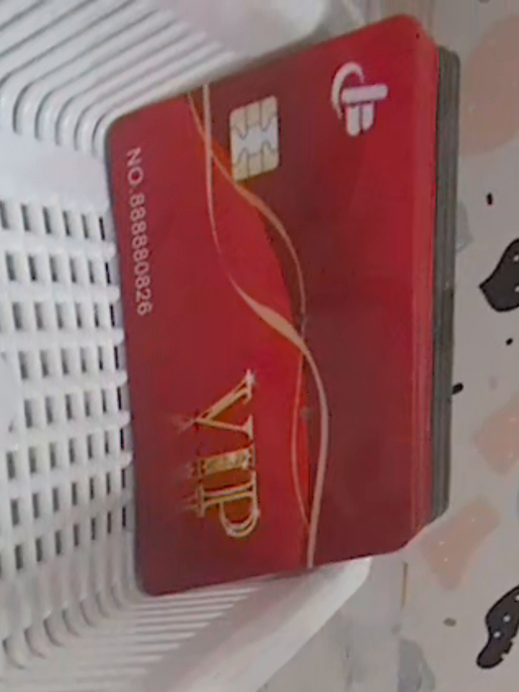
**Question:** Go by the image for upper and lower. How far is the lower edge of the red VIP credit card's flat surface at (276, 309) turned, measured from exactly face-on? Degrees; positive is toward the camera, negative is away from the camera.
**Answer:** 3

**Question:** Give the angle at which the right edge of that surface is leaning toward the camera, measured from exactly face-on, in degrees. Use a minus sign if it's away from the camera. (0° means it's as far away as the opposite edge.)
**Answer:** 1

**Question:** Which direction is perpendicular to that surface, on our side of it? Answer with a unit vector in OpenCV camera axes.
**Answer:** (-0.02, -0.03, -1.00)

